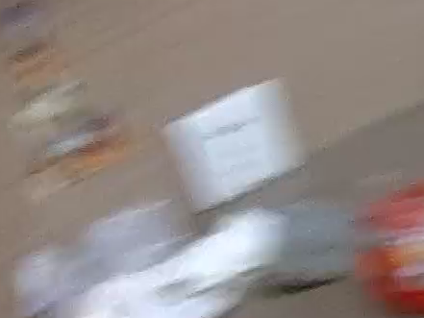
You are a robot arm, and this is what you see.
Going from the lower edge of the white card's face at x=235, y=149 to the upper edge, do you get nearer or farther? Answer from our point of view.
Nearer
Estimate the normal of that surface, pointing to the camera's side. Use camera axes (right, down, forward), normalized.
[0.12, 0.24, -0.96]
